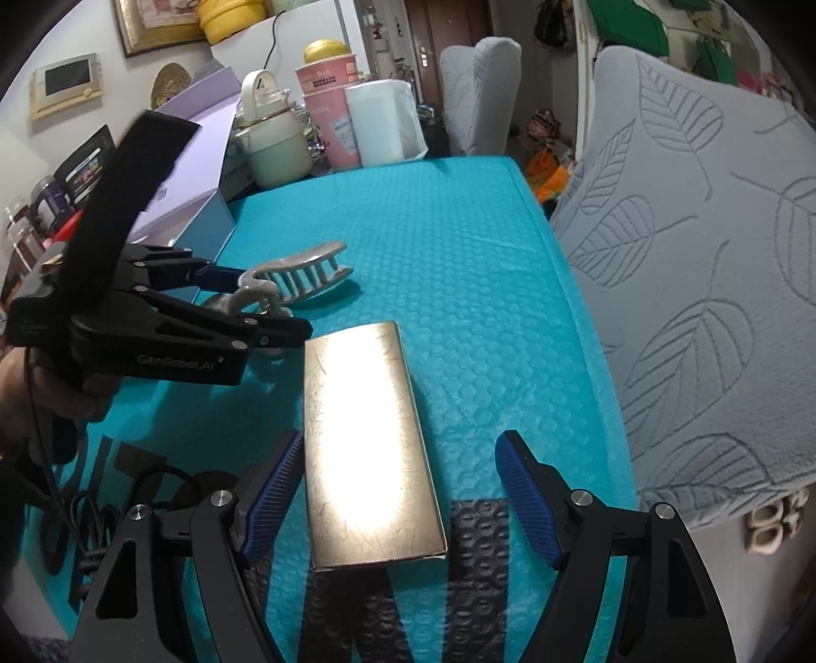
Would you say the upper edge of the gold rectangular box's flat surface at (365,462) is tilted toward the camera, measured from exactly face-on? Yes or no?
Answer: No.
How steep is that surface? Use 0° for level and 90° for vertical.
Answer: 2 deg.
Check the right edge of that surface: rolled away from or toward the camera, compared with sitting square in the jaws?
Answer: Toward the camera.
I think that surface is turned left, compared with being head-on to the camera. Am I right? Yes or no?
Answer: Yes.
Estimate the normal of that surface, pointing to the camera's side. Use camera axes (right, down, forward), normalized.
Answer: (-0.12, -0.64, -0.75)
